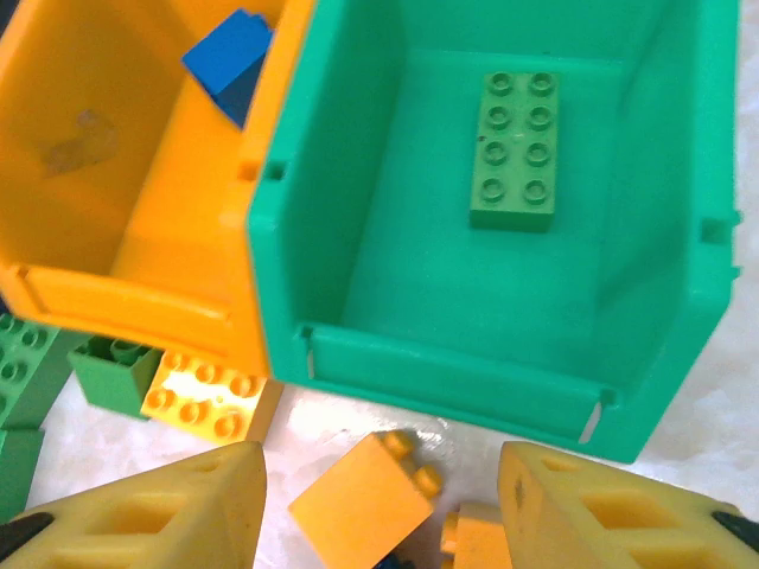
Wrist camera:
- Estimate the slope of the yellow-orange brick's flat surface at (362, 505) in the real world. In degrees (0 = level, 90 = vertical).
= 2°.
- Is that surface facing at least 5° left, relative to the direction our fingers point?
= Yes.
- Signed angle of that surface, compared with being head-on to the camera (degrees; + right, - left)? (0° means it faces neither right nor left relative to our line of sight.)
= -13
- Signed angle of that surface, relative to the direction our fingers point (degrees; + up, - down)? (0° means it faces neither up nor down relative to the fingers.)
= 42
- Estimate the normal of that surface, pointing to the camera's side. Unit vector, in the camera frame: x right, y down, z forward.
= [-0.19, -0.29, -0.94]
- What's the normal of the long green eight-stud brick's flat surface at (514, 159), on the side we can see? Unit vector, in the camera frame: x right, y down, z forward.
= [-0.18, -0.25, -0.95]
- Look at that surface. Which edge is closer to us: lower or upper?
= Lower.
